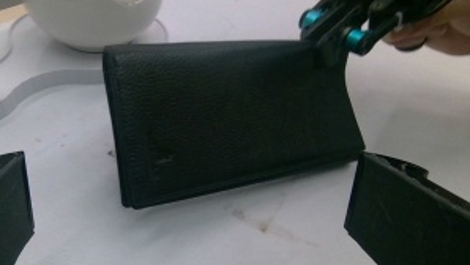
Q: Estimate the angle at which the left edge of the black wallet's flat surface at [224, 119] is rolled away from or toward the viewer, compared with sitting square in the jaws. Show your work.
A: Normal (right, down, forward): (0.53, -0.11, -0.84)
Line between the fingertips: (0.98, 0.01, 0.22)
Result: Toward by 19°
